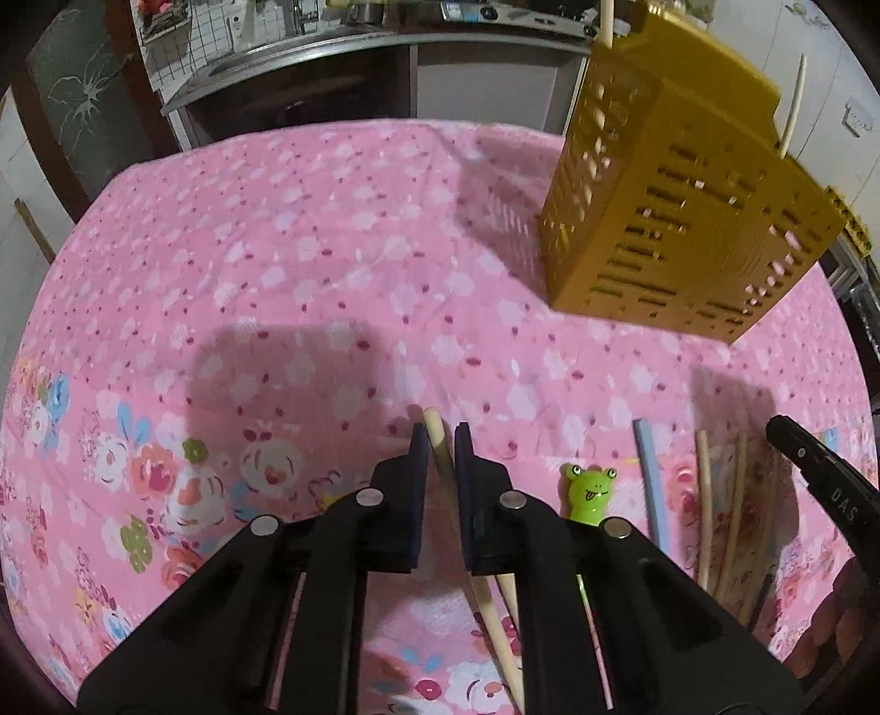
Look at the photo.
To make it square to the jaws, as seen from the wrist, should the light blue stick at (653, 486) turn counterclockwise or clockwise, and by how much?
Turn it 8 deg CW.
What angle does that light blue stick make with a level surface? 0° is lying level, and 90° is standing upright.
0 deg.
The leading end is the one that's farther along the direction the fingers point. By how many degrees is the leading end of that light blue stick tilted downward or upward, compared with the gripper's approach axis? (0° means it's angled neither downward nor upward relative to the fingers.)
48 deg up.
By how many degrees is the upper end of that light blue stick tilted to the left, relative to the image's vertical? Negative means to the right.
10
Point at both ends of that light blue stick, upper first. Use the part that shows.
(638, 418) and (662, 555)
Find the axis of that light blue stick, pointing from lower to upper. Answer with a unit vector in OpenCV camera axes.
(-0.10, -0.90, 0.43)
